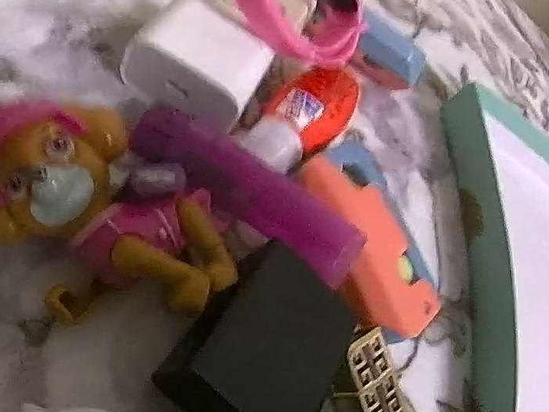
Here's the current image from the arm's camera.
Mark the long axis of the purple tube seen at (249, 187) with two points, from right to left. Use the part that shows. (351, 267) and (139, 117)
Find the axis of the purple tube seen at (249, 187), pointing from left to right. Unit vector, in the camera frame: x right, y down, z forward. (0.82, 0.57, -0.07)
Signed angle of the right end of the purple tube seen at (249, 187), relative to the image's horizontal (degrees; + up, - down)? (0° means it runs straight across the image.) -35
